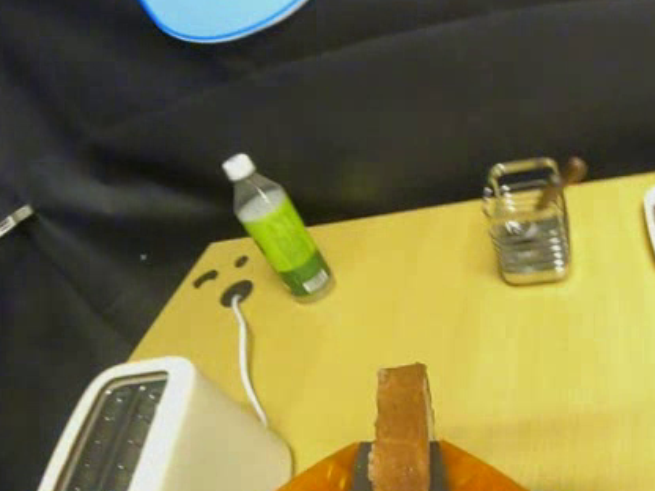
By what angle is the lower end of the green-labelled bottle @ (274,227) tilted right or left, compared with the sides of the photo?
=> Right by 32 degrees.
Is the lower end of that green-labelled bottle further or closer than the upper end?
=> Further.
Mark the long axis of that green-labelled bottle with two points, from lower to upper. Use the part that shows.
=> (319,297) and (231,156)
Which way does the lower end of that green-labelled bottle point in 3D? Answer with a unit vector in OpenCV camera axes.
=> [0.44, 0.83, 0.34]
